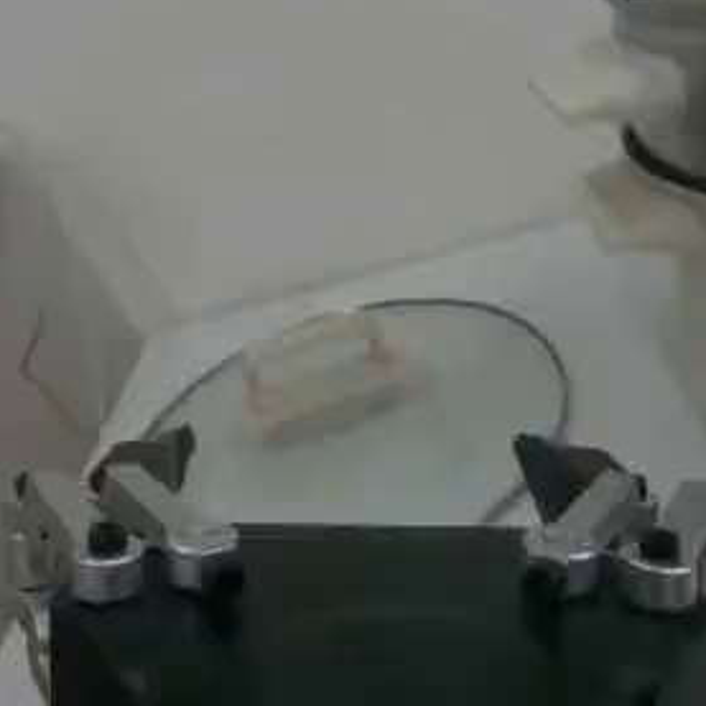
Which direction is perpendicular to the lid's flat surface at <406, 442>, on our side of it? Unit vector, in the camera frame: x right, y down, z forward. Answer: (-0.31, -0.81, -0.50)
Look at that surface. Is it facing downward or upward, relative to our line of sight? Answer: up
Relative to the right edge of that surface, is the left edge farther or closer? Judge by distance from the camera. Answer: farther
